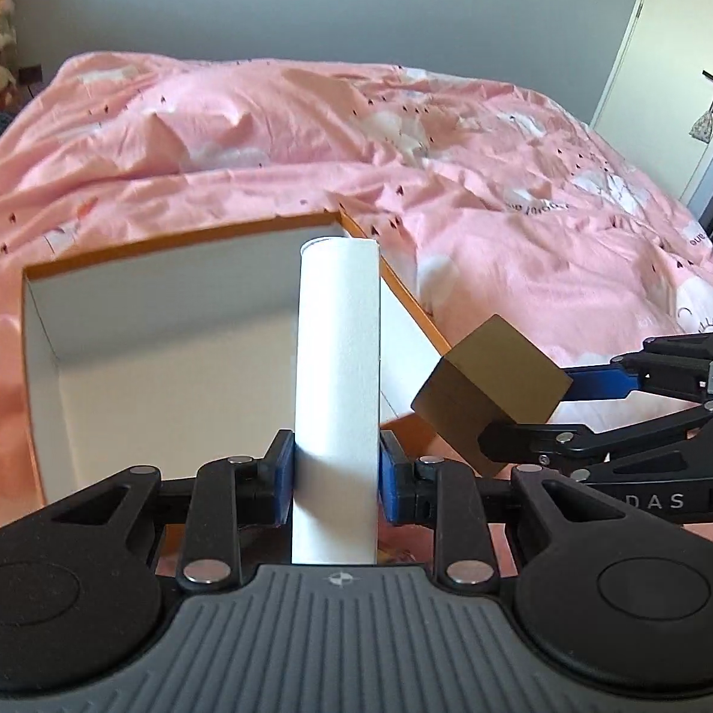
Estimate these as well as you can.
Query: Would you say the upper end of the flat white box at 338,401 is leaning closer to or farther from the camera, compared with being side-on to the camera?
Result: farther from the camera
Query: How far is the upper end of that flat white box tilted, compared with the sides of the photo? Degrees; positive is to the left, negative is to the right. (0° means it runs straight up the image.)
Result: -1
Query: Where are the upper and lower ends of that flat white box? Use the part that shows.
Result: 342,237 and 334,565
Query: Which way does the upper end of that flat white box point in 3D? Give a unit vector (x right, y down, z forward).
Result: x=0.01, y=-0.96, z=0.27
